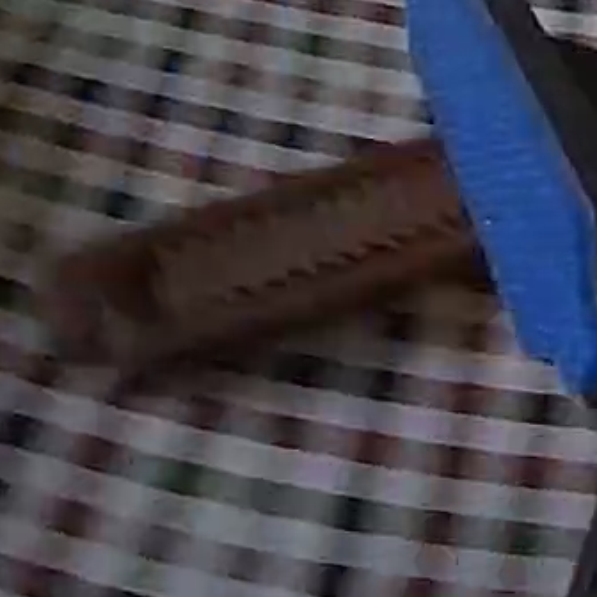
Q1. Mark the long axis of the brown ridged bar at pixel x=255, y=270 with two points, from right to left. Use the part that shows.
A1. x=456, y=184 and x=49, y=340

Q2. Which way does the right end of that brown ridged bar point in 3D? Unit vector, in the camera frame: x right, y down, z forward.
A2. (0.90, -0.37, 0.24)

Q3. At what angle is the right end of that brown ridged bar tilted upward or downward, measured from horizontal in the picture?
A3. 21° up

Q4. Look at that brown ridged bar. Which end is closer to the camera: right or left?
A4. left

